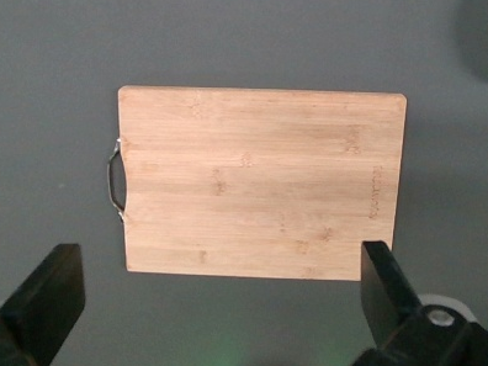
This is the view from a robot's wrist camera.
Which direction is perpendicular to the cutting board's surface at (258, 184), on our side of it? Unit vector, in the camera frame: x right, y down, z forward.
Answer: (-0.06, 0.40, -0.91)
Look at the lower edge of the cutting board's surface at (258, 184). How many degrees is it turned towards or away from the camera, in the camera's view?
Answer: 24° away
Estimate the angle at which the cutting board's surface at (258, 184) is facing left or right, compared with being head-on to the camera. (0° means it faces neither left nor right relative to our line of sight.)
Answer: 2° left
